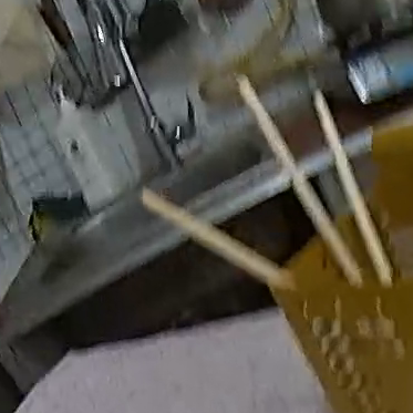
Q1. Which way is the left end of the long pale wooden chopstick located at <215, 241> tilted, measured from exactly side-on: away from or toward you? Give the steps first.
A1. Ends: left <140, 194>; right <292, 287>
Axis, right to left (right, down, forward): [-0.81, -0.51, -0.29]
Result: Toward me.

